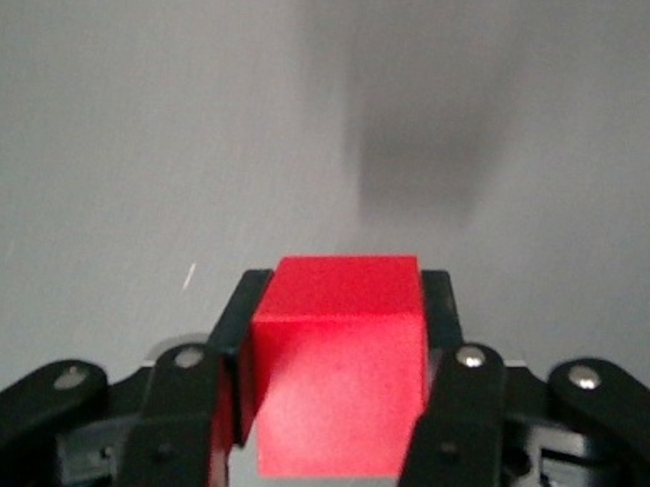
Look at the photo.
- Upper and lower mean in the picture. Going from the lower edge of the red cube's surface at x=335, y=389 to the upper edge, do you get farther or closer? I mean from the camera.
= Closer
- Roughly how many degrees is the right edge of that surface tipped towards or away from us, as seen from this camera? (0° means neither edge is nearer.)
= 7 degrees towards
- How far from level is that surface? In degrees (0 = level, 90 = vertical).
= 0 degrees
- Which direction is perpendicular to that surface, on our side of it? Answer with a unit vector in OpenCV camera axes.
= x=-0.13, y=0.33, z=-0.93
